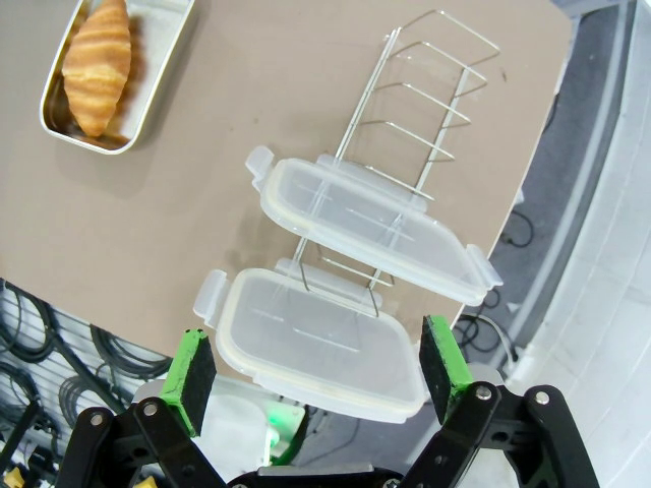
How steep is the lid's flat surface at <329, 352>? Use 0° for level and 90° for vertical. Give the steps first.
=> Normal (right, down, forward): [0.39, -0.84, -0.38]
Up: [0.09, 0.22, -0.97]
Result: 77°
